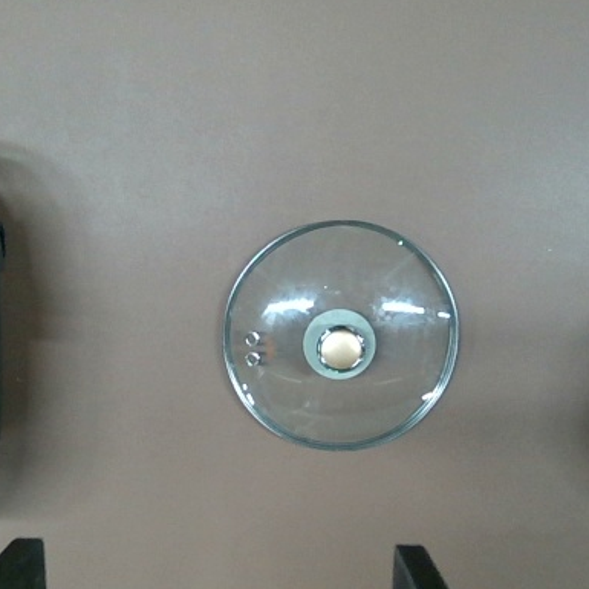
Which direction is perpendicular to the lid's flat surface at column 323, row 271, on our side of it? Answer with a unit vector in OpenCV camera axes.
[-0.01, 0.08, -1.00]
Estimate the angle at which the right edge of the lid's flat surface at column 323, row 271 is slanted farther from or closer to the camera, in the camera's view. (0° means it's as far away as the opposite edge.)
2 deg farther from the camera.
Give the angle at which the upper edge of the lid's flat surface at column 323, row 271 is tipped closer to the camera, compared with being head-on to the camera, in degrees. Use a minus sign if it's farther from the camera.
2
